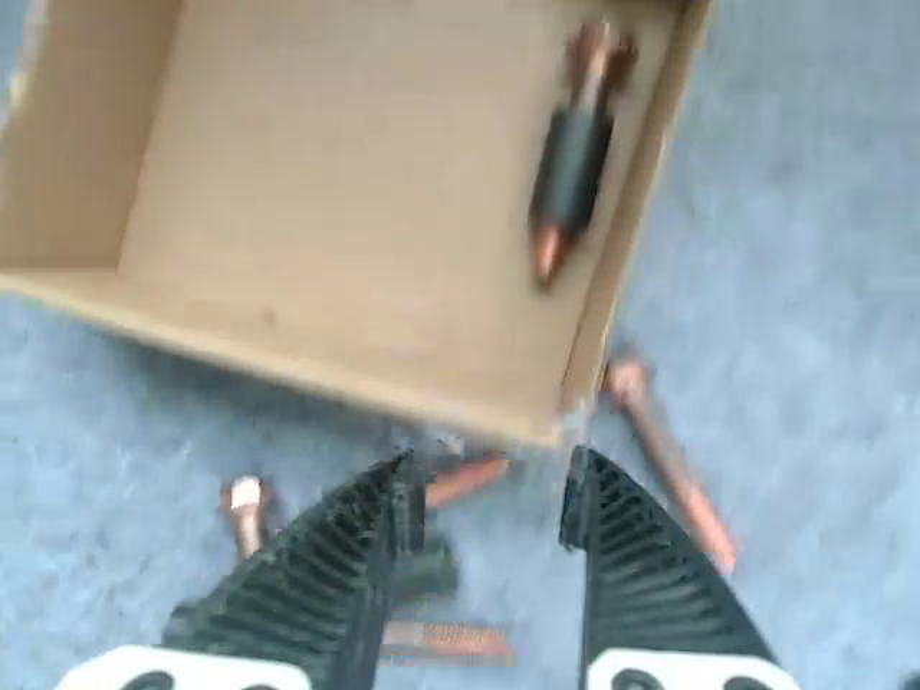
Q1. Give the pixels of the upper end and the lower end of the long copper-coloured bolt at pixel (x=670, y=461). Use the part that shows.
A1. (x=613, y=362) and (x=733, y=571)

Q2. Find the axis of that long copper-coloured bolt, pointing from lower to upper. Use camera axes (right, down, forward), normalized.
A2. [-0.51, -0.85, -0.10]

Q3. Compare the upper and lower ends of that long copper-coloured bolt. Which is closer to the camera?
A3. Upper.

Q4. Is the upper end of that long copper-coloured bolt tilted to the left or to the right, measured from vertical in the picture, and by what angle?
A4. Left by 30°.

